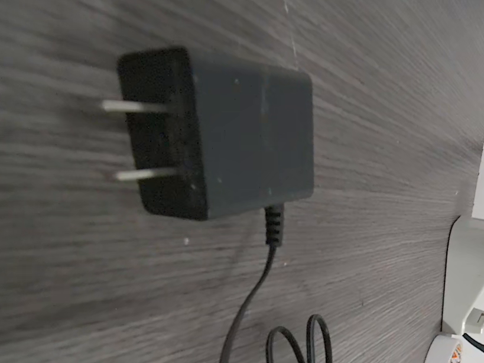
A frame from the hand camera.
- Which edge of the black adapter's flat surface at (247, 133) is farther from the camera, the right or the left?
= Right
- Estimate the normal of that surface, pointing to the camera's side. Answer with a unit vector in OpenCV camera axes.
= x=0.74, y=0.00, z=-0.67
